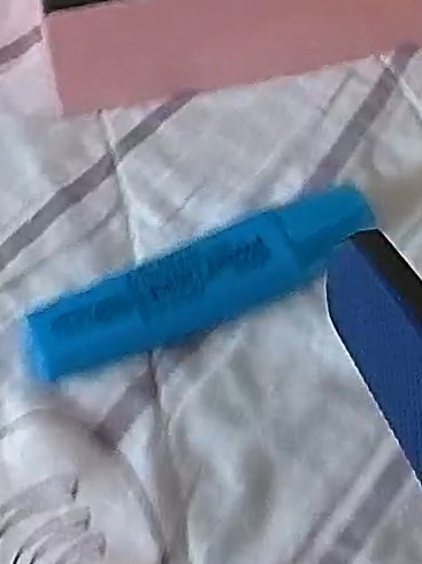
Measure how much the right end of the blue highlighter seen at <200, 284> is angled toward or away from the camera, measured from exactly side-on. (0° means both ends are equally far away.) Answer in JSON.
{"direction": "away", "degrees": 14}
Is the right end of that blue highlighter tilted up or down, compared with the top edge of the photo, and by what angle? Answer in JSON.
{"direction": "up", "degrees": 25}
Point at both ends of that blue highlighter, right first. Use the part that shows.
<366, 199> and <27, 355>
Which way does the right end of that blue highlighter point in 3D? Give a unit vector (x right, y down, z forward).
x=0.88, y=-0.40, z=0.24
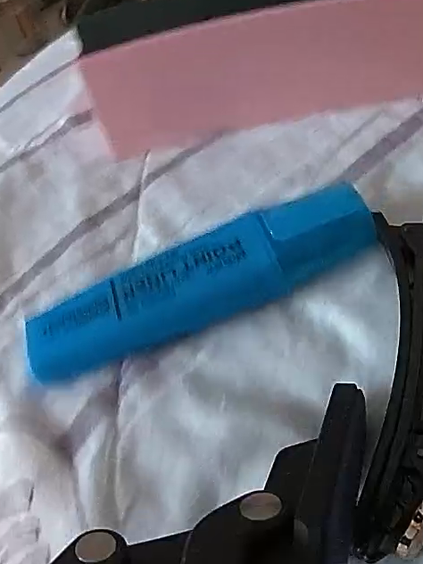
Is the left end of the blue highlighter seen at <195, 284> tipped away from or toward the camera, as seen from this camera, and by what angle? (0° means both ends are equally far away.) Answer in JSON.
{"direction": "away", "degrees": 5}
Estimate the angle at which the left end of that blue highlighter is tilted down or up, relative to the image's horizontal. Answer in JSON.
{"direction": "down", "degrees": 23}
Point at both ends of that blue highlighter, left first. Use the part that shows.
<25, 360> and <370, 211>
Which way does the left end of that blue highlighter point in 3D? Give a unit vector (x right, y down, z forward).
x=-0.92, y=0.39, z=0.05
